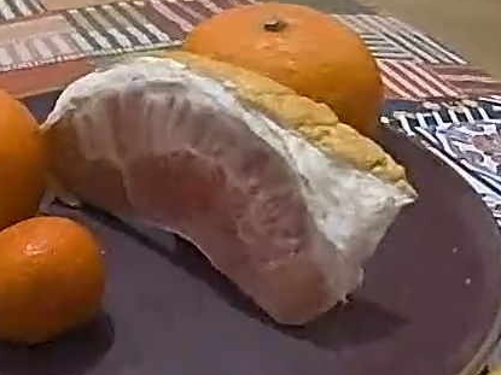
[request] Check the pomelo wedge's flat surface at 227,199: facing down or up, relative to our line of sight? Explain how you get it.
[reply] Normal (right, down, forward): (-0.63, 0.18, -0.76)
Result: Down.
